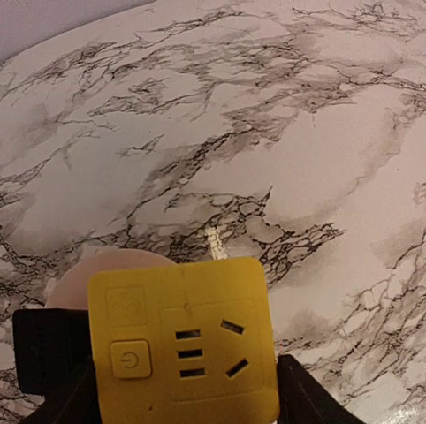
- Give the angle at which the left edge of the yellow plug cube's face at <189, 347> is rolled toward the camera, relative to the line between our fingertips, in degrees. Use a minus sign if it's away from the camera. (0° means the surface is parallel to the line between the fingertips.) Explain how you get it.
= Normal (right, down, forward): x=0.09, y=-0.38, z=-0.92
Line between the fingertips: x=1.00, y=-0.02, z=0.08
Result: 1
